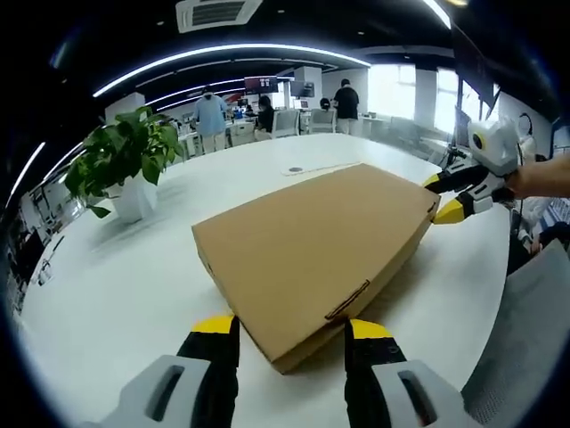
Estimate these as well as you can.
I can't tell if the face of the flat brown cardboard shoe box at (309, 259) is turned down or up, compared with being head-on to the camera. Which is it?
up
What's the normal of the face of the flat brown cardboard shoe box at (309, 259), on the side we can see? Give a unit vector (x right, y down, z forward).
(-0.05, -0.83, -0.56)
